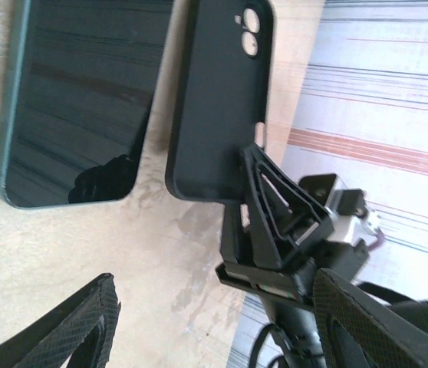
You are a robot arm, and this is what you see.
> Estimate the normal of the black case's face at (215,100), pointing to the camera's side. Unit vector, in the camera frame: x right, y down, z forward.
(0.67, 0.08, -0.74)
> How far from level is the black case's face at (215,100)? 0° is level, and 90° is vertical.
23°
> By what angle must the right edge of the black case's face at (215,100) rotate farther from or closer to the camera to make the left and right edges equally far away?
turn it closer to the camera by 43°
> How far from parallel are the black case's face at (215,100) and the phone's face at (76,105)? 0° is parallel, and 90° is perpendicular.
23°
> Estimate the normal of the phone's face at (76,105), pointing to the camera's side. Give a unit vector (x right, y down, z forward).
(0.84, 0.28, -0.46)
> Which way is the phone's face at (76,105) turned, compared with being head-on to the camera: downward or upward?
downward
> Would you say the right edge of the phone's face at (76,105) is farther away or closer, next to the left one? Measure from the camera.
farther away
